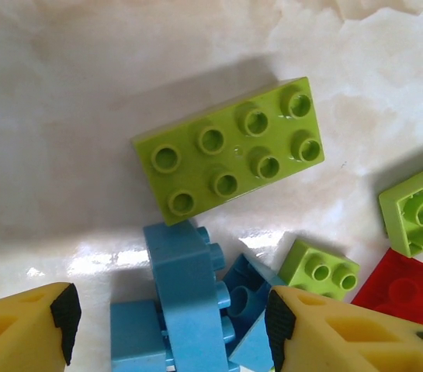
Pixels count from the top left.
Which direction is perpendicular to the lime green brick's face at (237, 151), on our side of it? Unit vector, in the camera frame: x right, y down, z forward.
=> (0.30, 0.18, -0.94)
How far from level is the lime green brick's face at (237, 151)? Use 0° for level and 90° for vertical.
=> 3°
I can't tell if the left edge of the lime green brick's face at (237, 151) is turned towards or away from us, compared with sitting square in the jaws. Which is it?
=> towards
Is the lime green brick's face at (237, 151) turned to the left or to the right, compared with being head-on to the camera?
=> right
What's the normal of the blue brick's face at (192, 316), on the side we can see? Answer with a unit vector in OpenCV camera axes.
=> (0.28, 0.22, -0.93)
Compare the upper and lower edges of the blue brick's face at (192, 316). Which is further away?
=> lower
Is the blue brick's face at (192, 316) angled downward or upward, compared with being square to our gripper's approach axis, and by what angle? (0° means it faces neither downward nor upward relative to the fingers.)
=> up by 13°
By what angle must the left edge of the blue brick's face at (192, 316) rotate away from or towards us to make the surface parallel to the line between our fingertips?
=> turn it away from us by 9°
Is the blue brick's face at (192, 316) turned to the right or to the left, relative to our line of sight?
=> right
